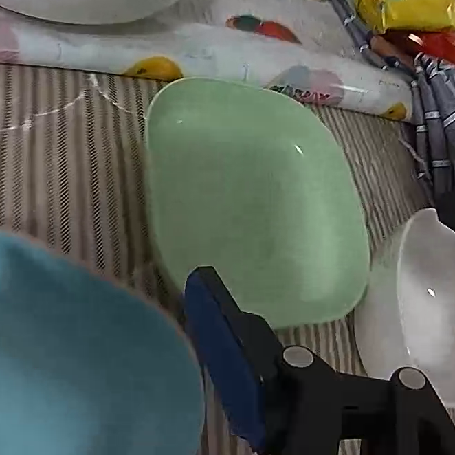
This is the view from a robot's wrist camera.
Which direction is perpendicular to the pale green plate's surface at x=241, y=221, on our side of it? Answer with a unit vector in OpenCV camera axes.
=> x=0.51, y=-0.36, z=-0.78
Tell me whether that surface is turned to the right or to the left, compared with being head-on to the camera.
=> To the right.
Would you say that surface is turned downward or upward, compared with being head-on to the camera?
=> Upward.
